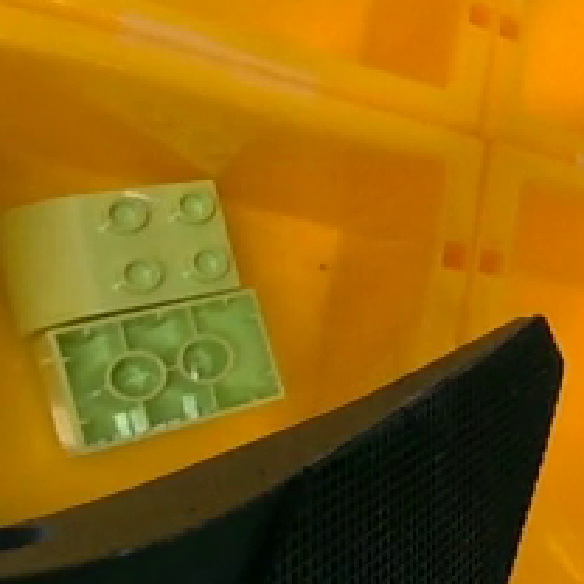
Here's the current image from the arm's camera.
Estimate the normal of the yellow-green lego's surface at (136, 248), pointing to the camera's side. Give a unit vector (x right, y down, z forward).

(0.26, -0.18, -0.95)

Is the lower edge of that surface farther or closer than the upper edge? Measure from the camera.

Closer.

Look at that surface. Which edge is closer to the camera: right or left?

Left.

